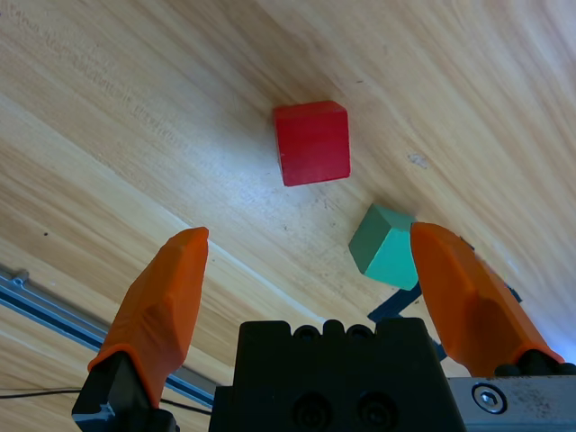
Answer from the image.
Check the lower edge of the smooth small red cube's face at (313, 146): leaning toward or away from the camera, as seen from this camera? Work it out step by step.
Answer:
Normal (right, down, forward): (0.11, 0.43, -0.89)
Result: Away
